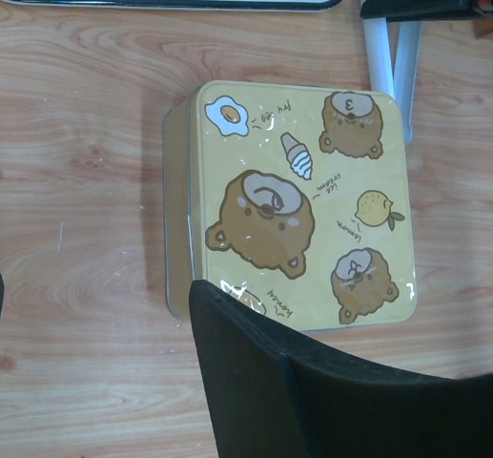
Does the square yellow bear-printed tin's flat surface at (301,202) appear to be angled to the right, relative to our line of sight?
Yes.
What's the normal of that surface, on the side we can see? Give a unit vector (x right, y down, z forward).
(0.55, -0.07, -0.83)
